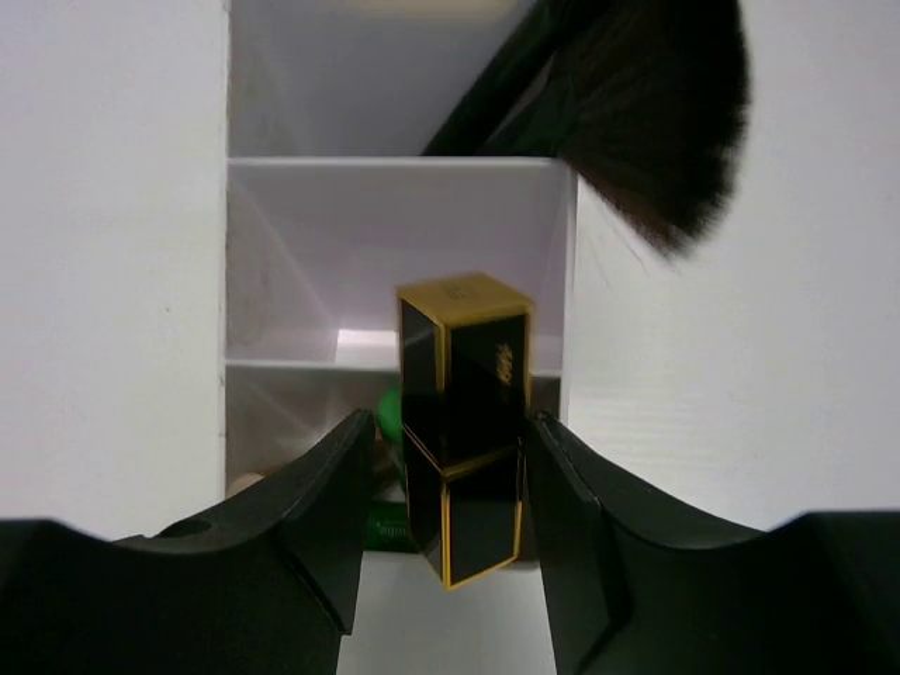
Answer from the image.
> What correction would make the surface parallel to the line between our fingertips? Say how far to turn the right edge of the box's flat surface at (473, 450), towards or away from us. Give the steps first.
Normal (right, down, forward): [0.35, 0.34, -0.87]
Line between the fingertips: [1.00, -0.01, -0.01]
Result: turn it 21° towards us
